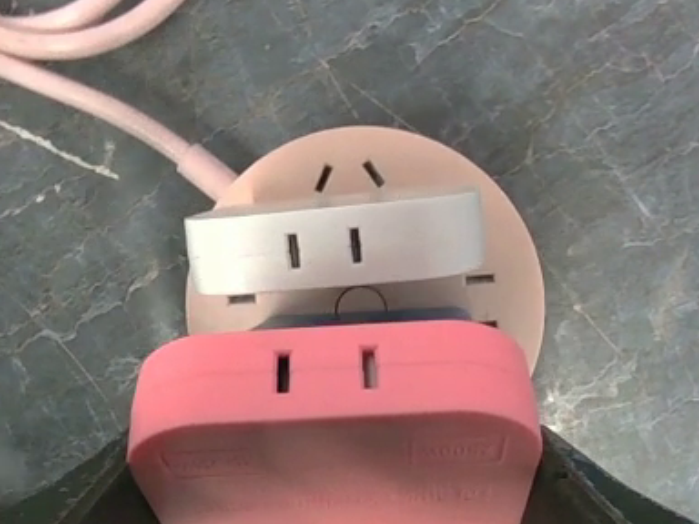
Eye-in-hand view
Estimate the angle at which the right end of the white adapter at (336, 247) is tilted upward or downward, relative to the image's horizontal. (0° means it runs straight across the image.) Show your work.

Ends: right (484, 233); left (189, 261)
Result: 5 deg up.

